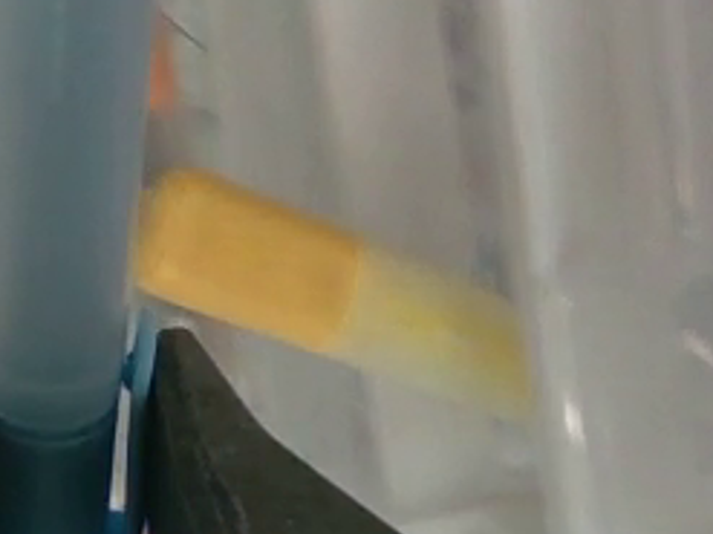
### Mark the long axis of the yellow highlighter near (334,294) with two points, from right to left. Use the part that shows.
(544,374) and (137,219)

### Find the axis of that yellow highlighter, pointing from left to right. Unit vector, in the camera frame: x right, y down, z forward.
(0.76, 0.31, 0.57)

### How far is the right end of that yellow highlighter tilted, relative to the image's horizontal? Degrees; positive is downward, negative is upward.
21

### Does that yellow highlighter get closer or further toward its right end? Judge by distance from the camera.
Further.

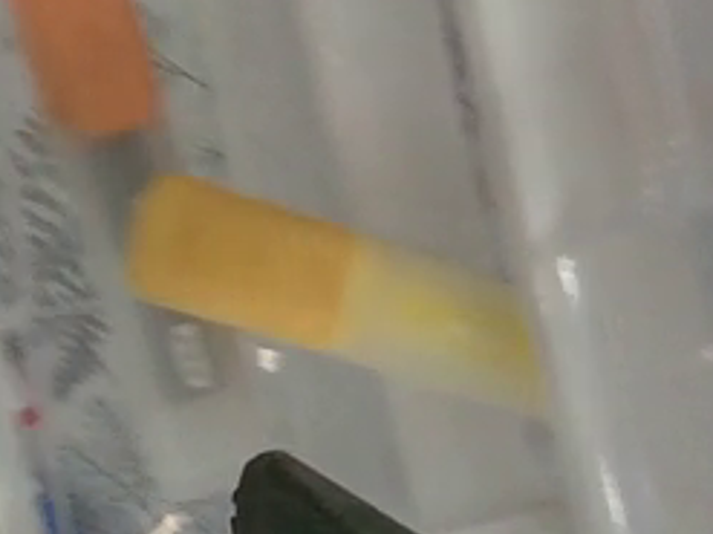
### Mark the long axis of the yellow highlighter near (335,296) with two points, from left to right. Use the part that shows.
(131,226) and (557,373)

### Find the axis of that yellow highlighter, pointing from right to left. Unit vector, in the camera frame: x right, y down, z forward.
(-0.79, -0.30, -0.53)

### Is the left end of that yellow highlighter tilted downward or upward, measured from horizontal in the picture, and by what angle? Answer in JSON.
{"direction": "up", "degrees": 19}

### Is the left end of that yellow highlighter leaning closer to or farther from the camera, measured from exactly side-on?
Closer.

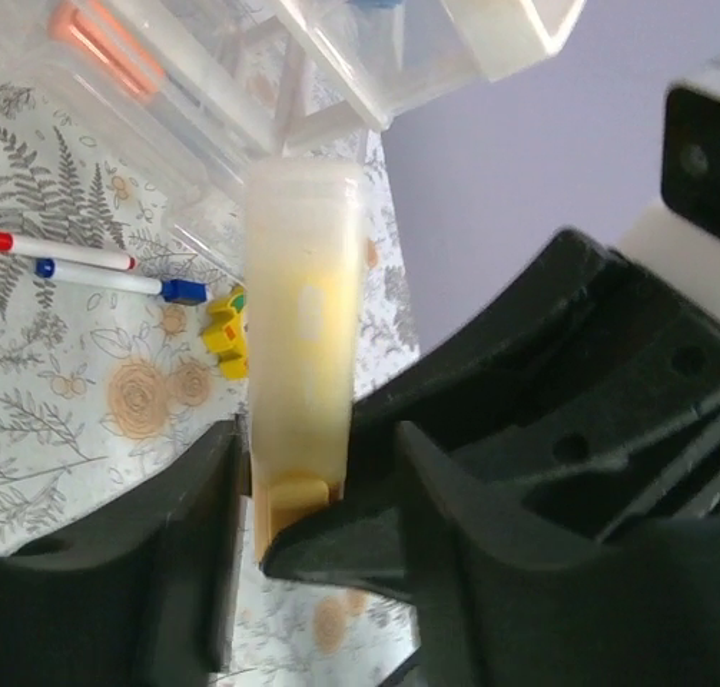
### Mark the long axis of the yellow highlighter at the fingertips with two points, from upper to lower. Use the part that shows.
(310,159) and (295,559)

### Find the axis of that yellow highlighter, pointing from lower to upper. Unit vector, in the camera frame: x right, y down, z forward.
(0.08, -0.86, -0.51)

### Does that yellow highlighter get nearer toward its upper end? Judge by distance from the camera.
Yes.

